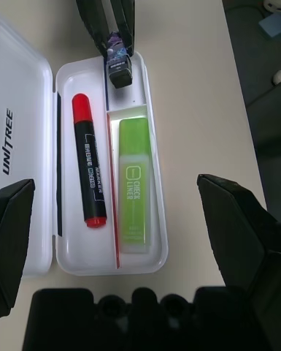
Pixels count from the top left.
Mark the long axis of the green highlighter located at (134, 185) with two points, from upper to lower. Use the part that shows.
(134, 118) and (134, 253)
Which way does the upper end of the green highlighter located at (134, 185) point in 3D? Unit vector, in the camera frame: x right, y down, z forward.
(-0.01, -0.95, 0.31)
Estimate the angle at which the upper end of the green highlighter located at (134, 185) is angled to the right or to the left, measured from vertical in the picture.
0 degrees.
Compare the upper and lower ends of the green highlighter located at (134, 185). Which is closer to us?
Lower.
